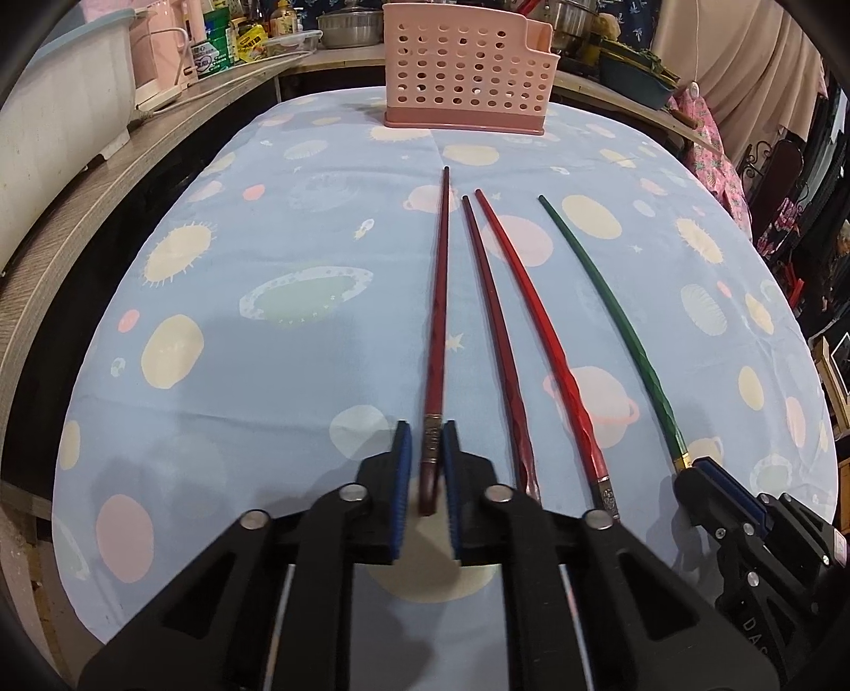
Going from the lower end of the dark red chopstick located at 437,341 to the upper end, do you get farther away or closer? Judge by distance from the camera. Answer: farther away
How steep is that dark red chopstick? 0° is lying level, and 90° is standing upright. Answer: 0 degrees
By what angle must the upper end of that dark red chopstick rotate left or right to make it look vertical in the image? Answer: turn it left by 3 degrees
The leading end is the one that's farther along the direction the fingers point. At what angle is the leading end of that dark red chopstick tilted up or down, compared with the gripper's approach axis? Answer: up by 43 degrees
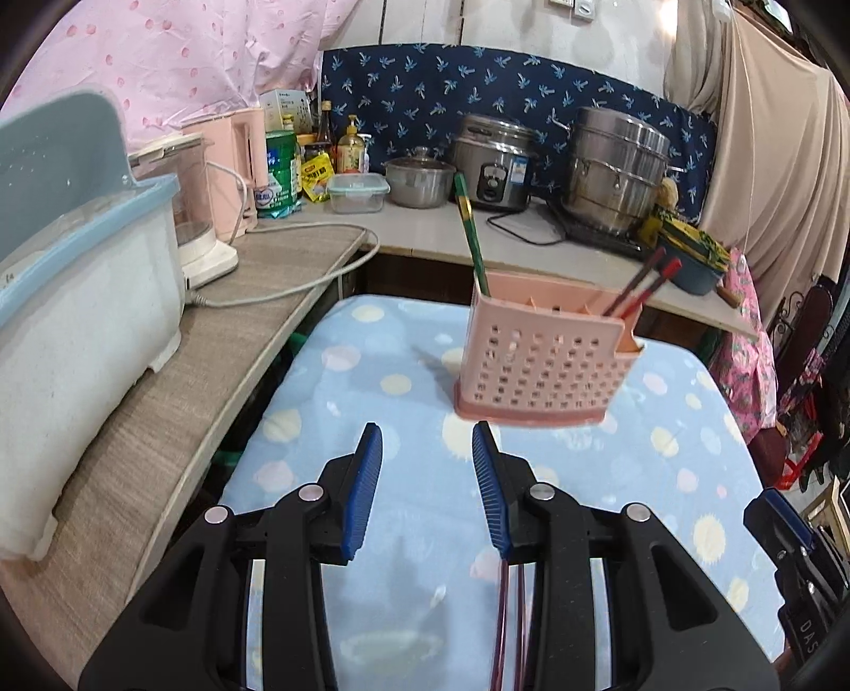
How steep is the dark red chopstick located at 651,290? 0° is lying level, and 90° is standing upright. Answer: 63 degrees
